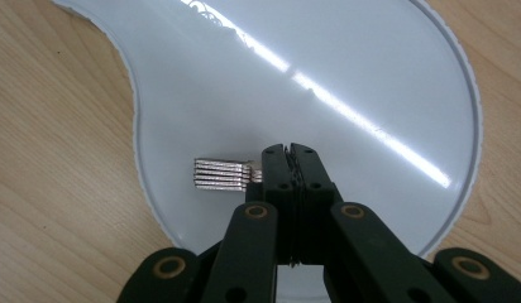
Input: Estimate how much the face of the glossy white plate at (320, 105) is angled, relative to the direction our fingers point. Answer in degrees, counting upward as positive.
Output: 13
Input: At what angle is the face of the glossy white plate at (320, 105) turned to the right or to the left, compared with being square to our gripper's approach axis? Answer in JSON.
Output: {"direction": "left", "degrees": 4}
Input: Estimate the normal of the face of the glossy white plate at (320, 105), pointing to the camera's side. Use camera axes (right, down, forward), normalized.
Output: [-0.07, 0.09, -0.99]
